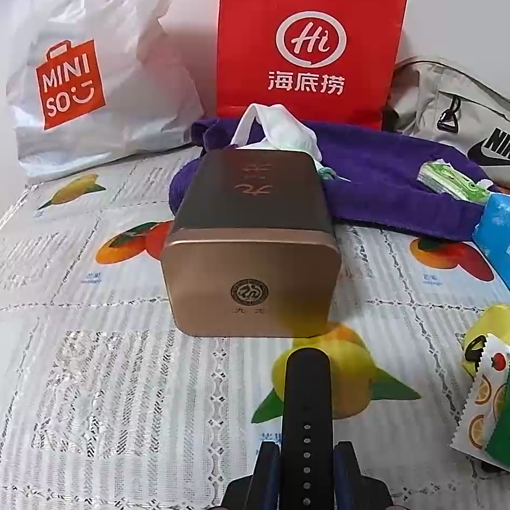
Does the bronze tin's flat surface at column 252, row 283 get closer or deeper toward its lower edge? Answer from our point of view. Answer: deeper
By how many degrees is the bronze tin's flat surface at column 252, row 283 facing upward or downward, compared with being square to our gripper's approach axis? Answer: downward by 39°
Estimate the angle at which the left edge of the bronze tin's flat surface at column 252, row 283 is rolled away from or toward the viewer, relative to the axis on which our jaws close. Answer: toward the viewer by 6°
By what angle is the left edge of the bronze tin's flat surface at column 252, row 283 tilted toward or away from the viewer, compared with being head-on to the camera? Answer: away from the viewer by 1°
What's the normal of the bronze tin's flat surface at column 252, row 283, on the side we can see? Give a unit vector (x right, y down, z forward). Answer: (-0.01, 0.56, -0.83)
